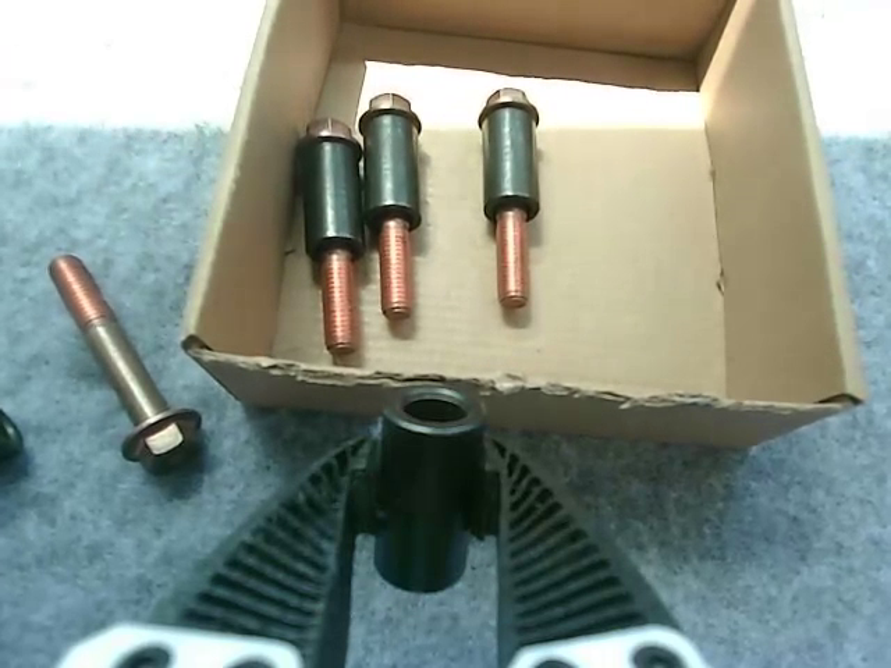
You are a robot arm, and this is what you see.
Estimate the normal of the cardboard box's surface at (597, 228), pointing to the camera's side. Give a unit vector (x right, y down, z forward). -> x=0.06, y=-0.37, z=-0.93
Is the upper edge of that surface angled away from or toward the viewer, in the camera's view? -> Away
